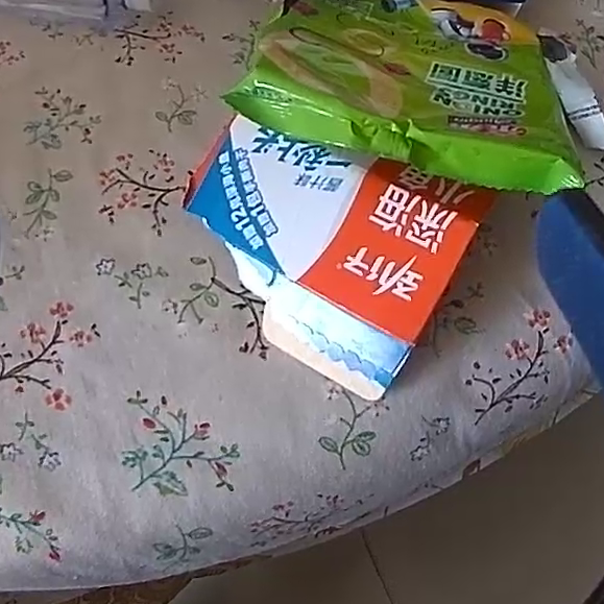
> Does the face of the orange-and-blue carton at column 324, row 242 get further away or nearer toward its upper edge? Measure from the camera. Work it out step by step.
Normal (right, down, forward): x=-0.34, y=-0.08, z=-0.94
Result: Further away.
